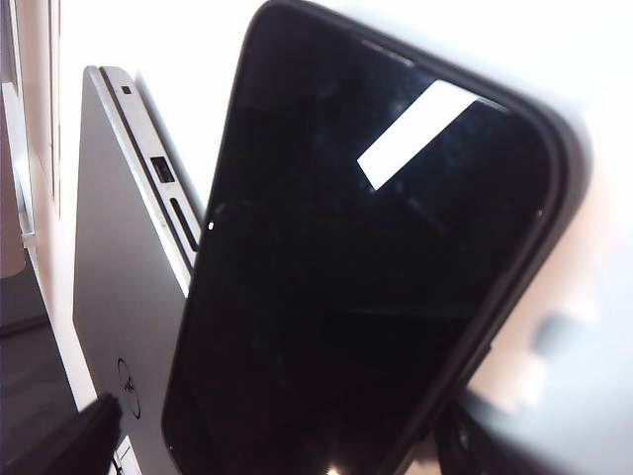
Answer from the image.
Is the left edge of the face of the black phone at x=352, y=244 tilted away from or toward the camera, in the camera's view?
away

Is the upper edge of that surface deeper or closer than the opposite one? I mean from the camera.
closer

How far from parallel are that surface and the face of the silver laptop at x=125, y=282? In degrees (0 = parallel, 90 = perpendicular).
6°

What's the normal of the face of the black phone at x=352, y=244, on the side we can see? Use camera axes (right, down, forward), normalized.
[-0.75, 0.15, -0.65]

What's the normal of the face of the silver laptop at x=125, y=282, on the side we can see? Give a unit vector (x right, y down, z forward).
[-0.78, 0.21, -0.59]

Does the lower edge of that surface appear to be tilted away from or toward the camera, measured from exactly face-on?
away

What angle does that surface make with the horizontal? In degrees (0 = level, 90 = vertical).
1°

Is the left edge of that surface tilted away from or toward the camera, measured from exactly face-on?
away

